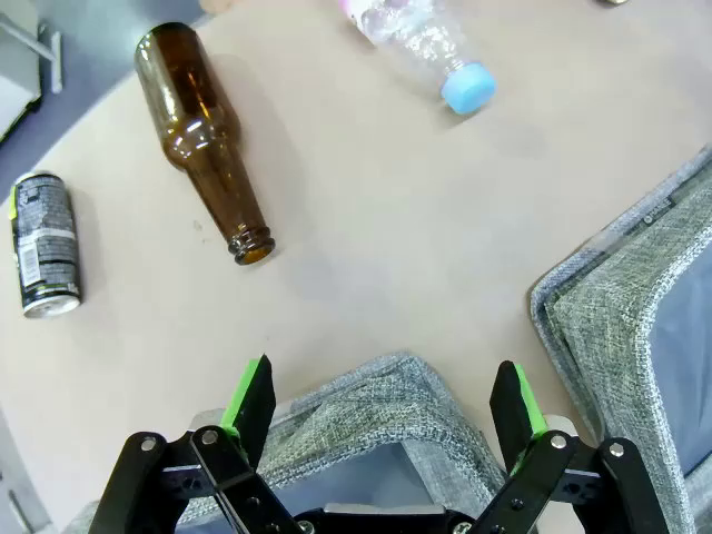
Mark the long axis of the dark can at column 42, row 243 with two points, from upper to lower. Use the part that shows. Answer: column 38, row 171 and column 52, row 315
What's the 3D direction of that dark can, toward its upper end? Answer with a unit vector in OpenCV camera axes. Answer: (-0.34, -0.93, 0.17)
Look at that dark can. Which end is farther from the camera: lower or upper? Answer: the upper end
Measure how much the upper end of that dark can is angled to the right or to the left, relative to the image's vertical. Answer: to the left by 5 deg
